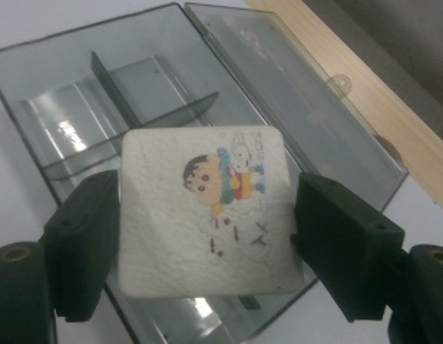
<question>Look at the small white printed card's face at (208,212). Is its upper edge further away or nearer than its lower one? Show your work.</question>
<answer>Normal (right, down, forward): x=0.13, y=-0.27, z=-0.96
Result: Further away</answer>
